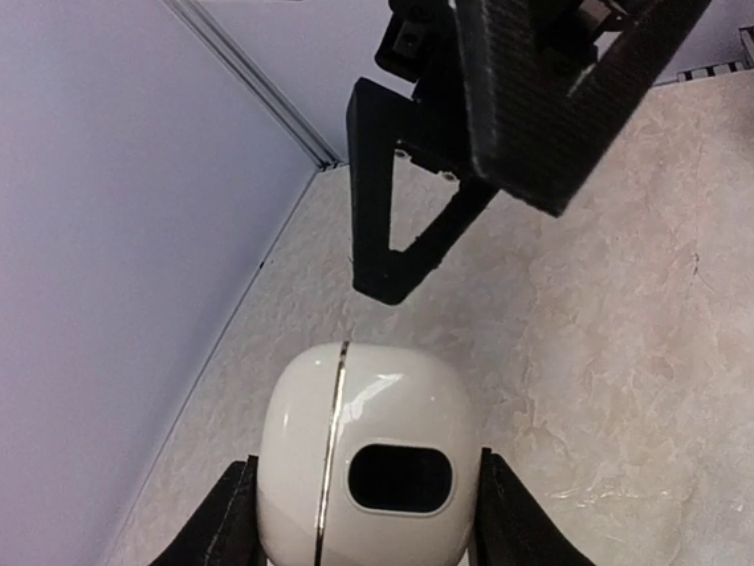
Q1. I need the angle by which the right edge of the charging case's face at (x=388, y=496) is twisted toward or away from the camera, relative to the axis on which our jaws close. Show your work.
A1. Normal (right, down, forward): x=0.06, y=-0.27, z=-0.96
Line between the fingertips: x=1.00, y=-0.02, z=0.03
Result: Away from the camera by 2°

